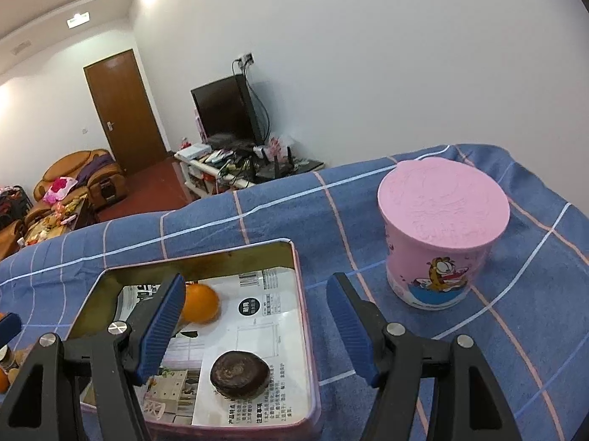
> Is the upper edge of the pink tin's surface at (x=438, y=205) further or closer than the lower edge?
Further
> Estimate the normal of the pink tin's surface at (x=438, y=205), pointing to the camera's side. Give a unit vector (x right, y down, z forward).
x=-0.22, y=-0.75, z=-0.62
